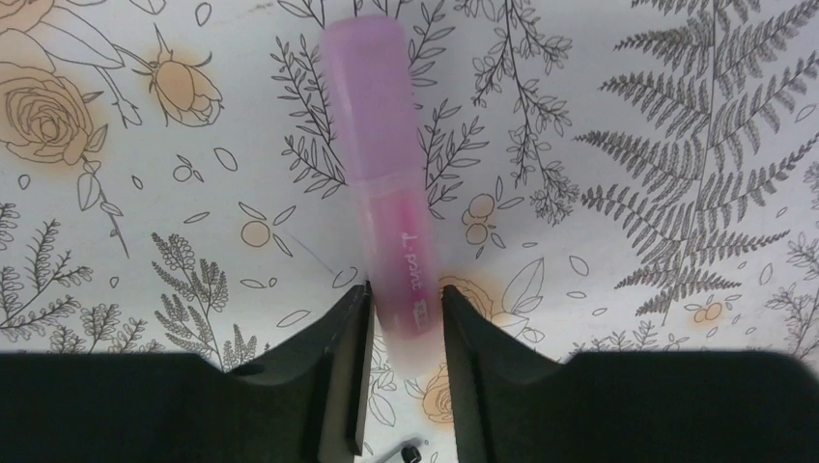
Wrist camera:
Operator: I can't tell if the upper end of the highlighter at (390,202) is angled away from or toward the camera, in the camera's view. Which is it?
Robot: toward
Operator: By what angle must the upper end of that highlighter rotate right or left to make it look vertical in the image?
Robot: turn it 11° right
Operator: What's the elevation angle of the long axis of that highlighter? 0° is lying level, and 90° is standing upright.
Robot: 1°
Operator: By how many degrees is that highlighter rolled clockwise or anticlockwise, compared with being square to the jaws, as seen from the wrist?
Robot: 11° anticlockwise
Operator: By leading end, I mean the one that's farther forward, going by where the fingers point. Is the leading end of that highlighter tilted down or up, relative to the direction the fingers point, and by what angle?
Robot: 63° up
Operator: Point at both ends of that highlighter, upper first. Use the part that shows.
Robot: (354,17) and (423,376)
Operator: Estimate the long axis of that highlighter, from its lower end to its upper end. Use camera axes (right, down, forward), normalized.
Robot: x=-0.16, y=-0.91, z=-0.37
